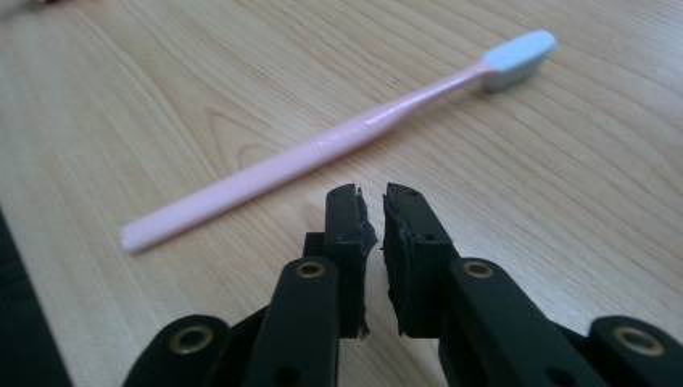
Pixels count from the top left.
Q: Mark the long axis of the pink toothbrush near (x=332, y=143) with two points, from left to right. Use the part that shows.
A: (x=121, y=243) and (x=554, y=38)
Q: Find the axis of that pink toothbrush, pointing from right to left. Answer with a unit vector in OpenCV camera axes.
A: (-0.90, 0.43, 0.02)
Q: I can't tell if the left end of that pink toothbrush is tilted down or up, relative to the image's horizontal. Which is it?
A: Down
